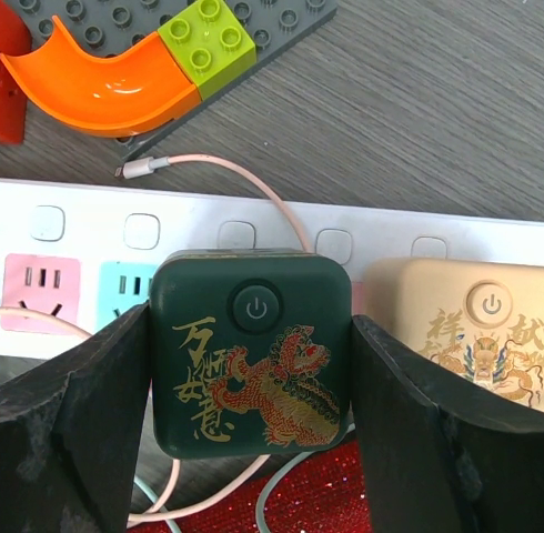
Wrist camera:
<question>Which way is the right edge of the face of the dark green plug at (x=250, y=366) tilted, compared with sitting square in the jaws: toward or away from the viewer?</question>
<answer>away</answer>
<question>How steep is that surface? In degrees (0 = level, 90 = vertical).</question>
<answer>9°</answer>
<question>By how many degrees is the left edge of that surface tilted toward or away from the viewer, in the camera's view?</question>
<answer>toward by 7°</answer>
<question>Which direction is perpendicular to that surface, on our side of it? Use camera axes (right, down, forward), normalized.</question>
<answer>x=0.17, y=0.04, z=-0.99</answer>
